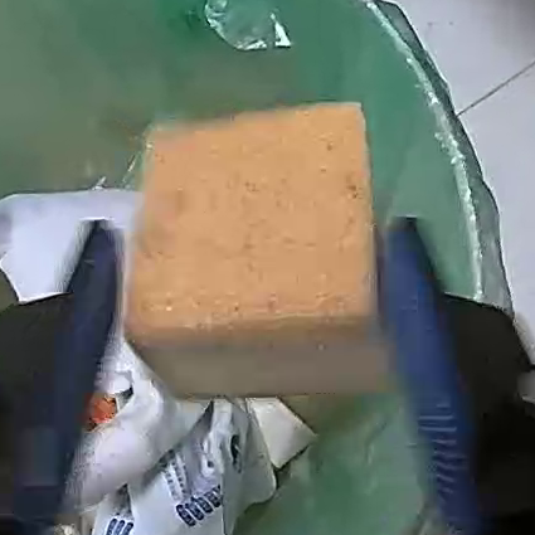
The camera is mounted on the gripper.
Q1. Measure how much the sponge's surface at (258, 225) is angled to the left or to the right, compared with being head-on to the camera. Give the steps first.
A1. Normal (right, down, forward): (-0.10, -0.42, -0.90)
Result: 7 degrees to the left

